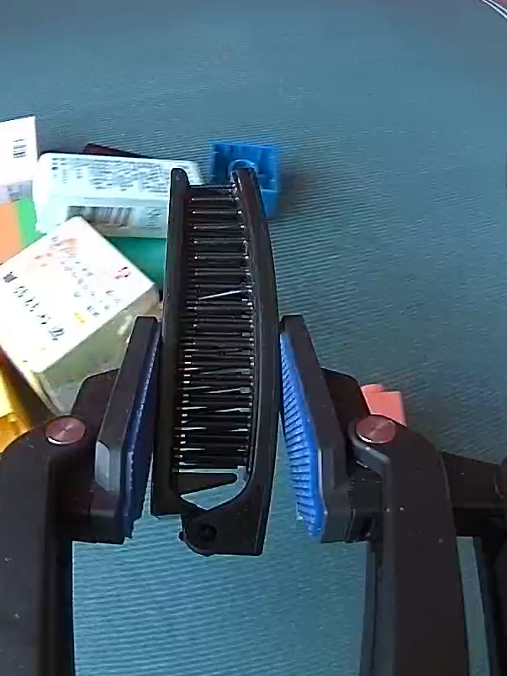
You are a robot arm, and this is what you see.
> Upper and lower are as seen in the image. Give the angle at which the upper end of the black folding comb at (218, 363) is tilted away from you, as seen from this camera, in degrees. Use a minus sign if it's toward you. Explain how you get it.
Ends: upper (221, 168); lower (215, 555)
Axis, lower to upper (right, down, forward): (-0.02, -0.93, 0.36)
Result: 21
